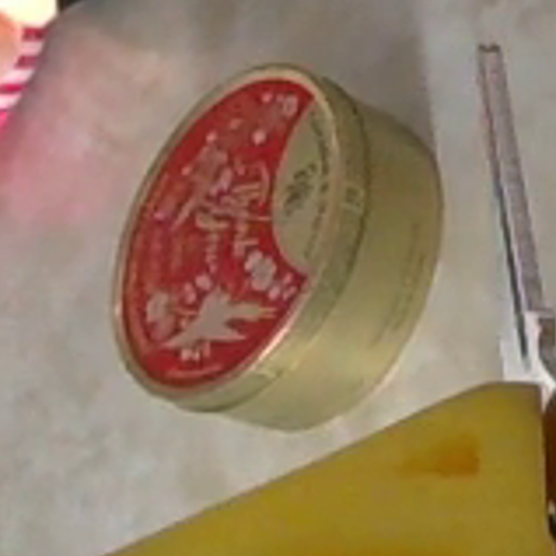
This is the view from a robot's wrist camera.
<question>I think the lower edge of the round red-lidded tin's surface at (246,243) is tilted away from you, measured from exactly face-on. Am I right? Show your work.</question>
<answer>Normal (right, down, forward): (-0.74, -0.30, -0.60)
Result: Nope</answer>
